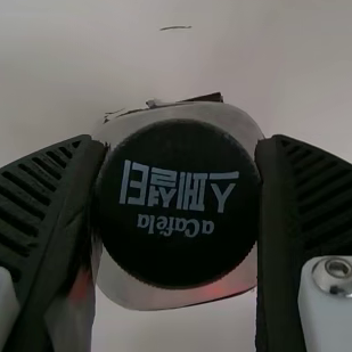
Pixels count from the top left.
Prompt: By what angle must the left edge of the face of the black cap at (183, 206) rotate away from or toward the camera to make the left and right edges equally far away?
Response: Turn it 1° toward the camera.

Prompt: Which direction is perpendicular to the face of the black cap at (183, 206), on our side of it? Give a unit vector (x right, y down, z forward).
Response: x=-0.04, y=-0.04, z=-1.00

